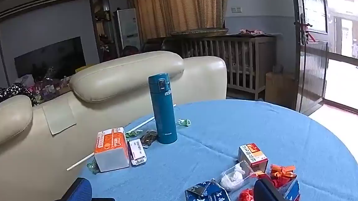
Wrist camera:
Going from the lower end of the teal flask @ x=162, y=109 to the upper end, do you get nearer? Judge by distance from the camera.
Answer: Yep
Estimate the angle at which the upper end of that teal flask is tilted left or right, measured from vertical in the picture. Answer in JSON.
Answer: {"direction": "left", "degrees": 8}
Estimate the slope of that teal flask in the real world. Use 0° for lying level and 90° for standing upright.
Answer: 89 degrees
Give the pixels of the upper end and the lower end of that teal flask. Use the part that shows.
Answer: x=157, y=74 and x=168, y=144
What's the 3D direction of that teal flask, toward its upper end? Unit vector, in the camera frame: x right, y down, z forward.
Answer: x=-0.09, y=-0.93, z=-0.37
